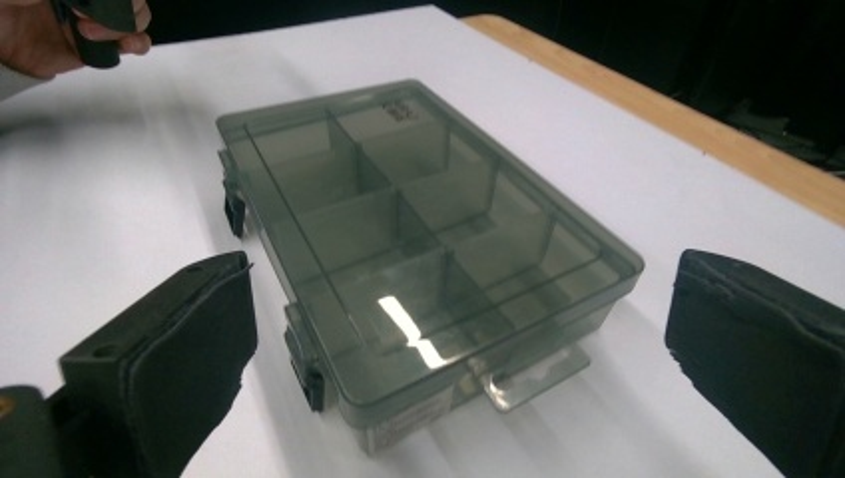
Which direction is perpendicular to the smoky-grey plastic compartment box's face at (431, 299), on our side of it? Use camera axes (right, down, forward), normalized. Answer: (0.09, -0.77, -0.64)
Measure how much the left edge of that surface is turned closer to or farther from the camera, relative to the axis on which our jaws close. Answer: 4 degrees closer
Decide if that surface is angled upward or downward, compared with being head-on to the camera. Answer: up
